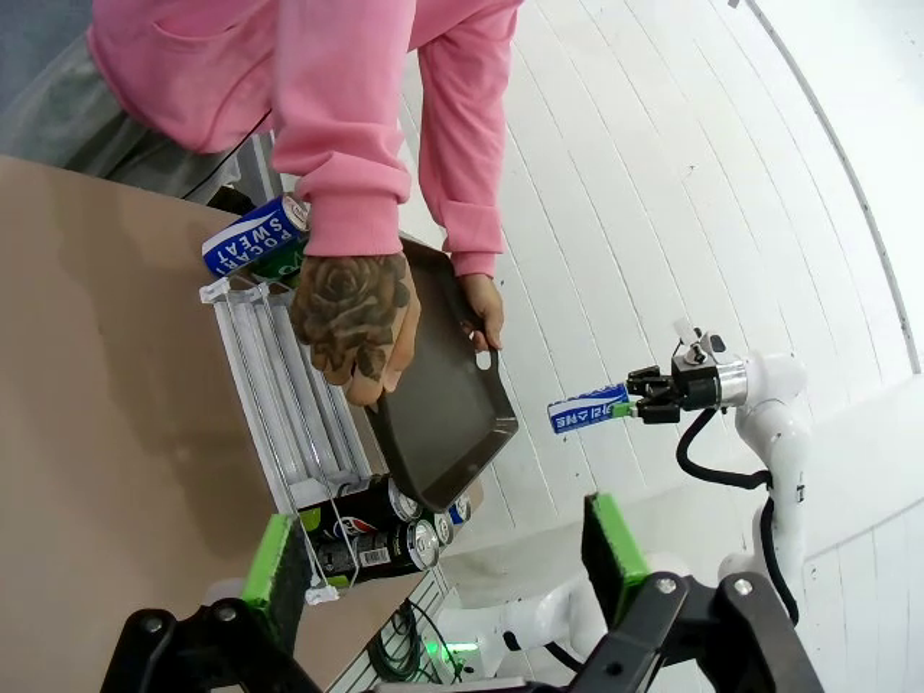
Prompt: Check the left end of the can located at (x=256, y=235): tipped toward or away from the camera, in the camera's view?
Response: Away

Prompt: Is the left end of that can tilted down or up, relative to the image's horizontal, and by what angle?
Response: Down by 29 deg

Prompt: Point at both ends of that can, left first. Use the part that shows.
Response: (x=206, y=264) and (x=306, y=208)

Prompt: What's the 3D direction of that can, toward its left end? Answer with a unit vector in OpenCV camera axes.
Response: x=-0.91, y=0.33, z=0.24

